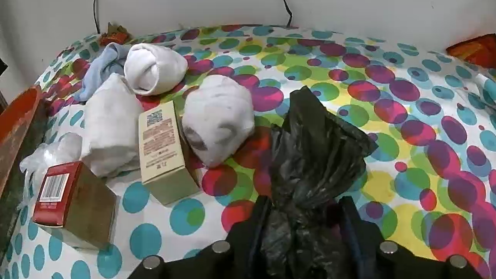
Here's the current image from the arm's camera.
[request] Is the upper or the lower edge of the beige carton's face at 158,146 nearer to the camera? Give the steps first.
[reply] Normal (right, down, forward): x=-0.16, y=-0.62, z=-0.77
Result: the lower edge
